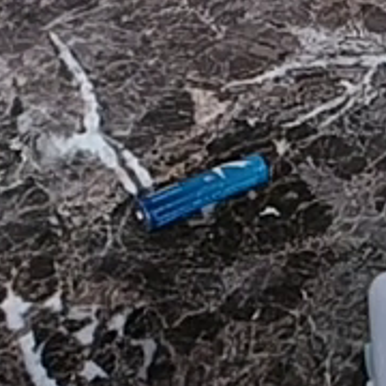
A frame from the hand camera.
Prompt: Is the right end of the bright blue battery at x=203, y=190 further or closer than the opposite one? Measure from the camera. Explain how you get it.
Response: Ends: right x=267, y=164; left x=139, y=219
Axis, left to right (right, down, forward): (0.87, -0.36, 0.34)
Result: further

